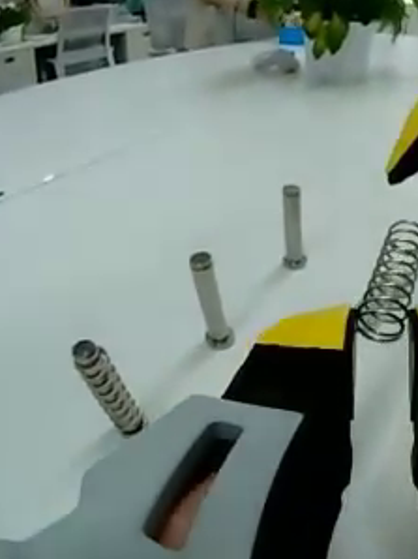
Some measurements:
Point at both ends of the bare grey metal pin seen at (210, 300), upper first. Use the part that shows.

(199, 252) and (223, 348)

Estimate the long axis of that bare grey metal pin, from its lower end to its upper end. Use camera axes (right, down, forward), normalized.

[-0.14, -0.75, -0.64]

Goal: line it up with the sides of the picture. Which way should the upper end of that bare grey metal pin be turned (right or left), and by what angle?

turn it right by 14 degrees

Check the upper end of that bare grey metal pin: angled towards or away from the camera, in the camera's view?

towards the camera

